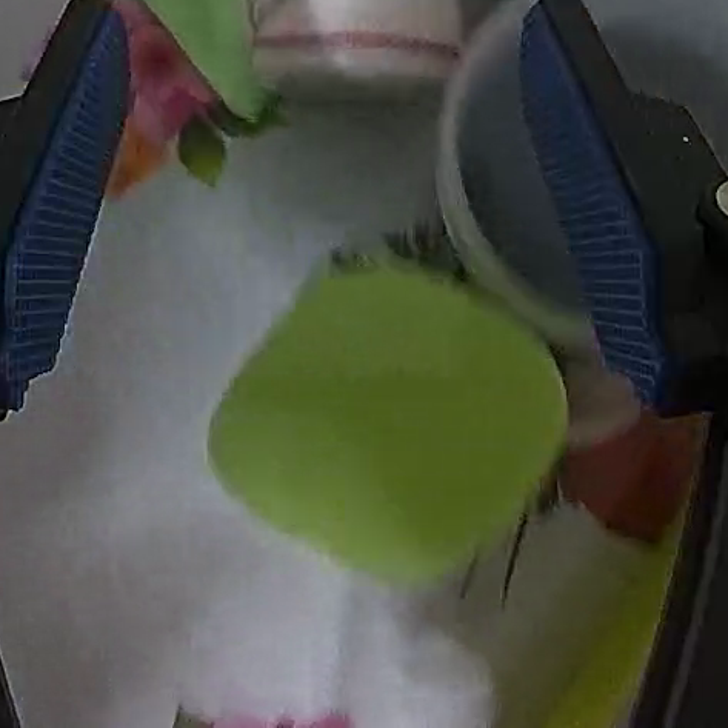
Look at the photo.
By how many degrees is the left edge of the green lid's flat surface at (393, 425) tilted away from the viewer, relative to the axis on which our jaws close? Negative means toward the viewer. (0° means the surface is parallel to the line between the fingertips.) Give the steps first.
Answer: Normal (right, down, forward): [-0.01, -0.04, -1.00]
Line between the fingertips: [1.00, -0.01, 0.05]
Result: 3
